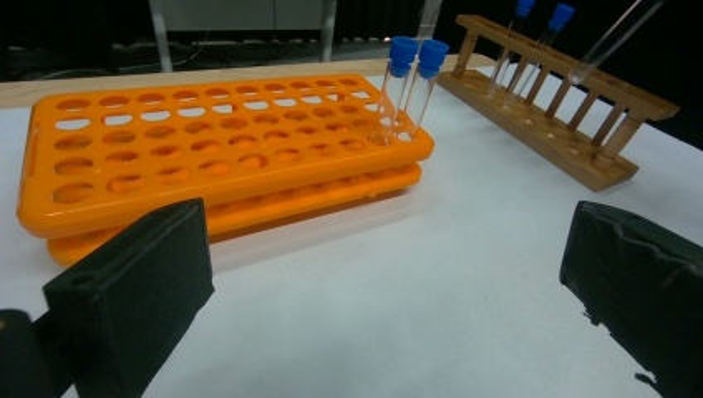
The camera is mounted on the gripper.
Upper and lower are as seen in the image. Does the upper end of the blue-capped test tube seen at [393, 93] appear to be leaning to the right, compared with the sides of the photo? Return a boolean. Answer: True
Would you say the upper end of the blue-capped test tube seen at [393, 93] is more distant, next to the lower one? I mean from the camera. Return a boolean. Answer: False
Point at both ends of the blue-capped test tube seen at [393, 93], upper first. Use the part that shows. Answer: [404, 36] and [382, 145]
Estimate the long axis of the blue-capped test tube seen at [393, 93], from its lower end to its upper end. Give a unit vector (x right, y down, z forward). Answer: x=0.11, y=-0.71, z=-0.70
